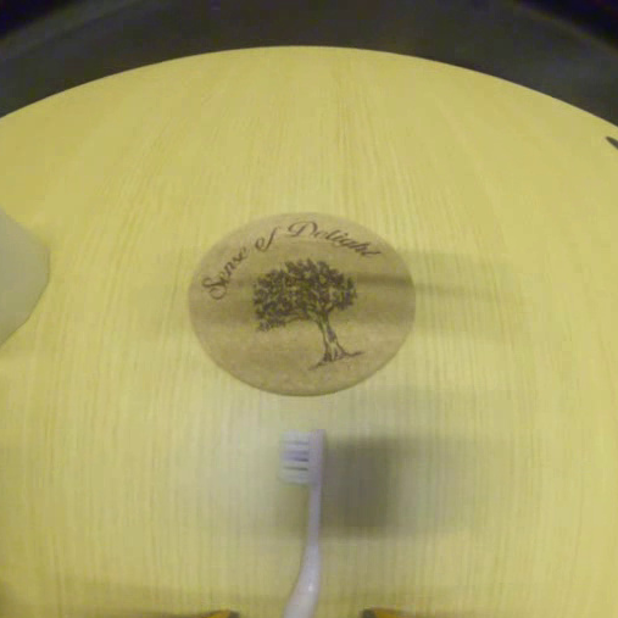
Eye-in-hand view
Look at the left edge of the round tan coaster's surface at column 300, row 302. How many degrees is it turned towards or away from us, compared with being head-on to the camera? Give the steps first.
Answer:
Normal (right, down, forward): [0.02, -0.43, -0.90]
Result: 0 degrees
